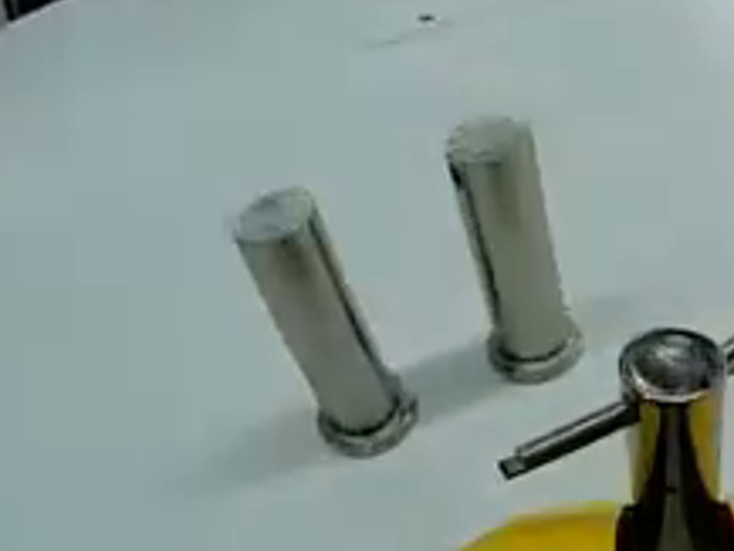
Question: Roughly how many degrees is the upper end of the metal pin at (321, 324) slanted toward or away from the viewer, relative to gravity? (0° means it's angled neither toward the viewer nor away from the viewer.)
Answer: 2 degrees away

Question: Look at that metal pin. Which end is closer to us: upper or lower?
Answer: upper

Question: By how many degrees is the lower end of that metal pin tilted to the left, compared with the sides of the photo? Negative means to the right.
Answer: -27

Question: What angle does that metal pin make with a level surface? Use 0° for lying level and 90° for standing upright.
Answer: 87 degrees

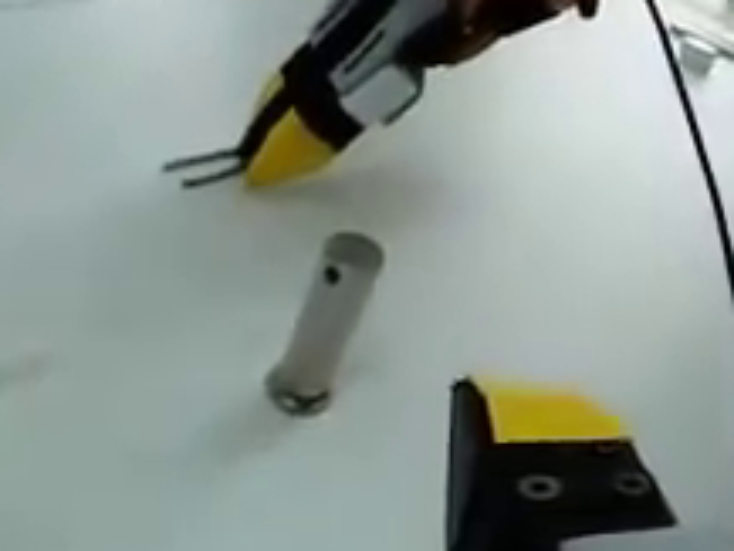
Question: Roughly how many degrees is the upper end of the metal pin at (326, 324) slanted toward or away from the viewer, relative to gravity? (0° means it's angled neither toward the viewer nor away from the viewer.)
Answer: 1 degree away

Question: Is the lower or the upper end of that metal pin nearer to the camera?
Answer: upper

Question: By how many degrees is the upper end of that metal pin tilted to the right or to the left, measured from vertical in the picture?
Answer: 23 degrees right

